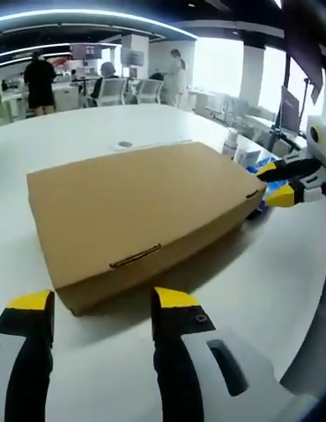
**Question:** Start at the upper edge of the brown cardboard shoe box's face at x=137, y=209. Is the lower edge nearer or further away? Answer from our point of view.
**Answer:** nearer

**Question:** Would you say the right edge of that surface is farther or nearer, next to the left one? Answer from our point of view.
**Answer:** farther

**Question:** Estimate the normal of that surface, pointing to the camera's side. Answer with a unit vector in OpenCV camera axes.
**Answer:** x=0.22, y=-0.72, z=-0.66

